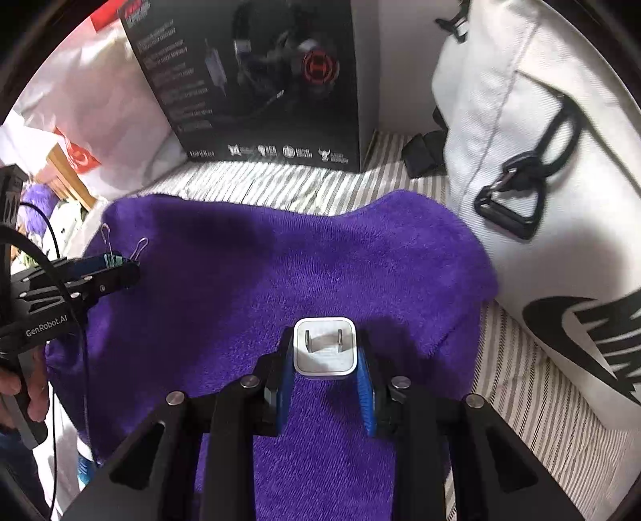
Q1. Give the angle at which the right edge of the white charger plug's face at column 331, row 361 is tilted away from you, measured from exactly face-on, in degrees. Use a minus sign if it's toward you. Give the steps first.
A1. Normal (right, down, forward): x=0.01, y=-0.45, z=-0.89
Result: 3

